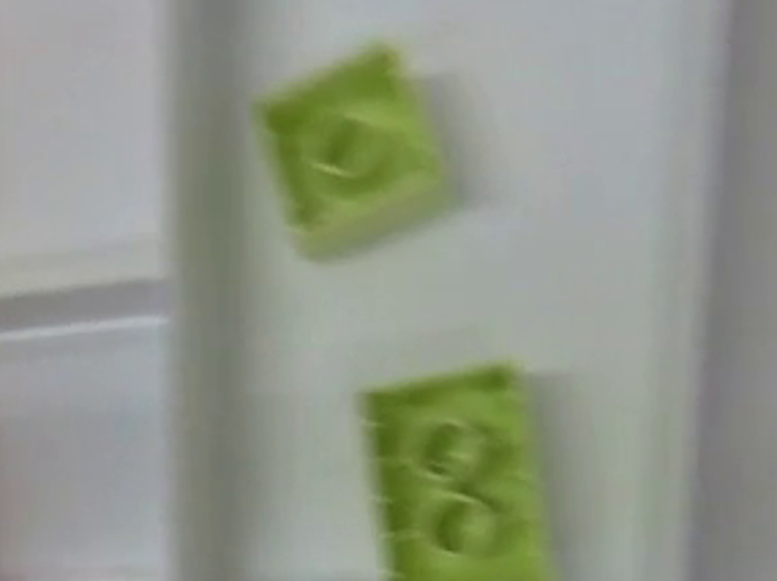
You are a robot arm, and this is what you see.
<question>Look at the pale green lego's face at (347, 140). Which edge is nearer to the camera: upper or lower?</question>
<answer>The lower edge</answer>
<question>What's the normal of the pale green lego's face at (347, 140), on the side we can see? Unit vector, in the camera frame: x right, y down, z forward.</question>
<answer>[-0.12, -0.20, -0.97]</answer>
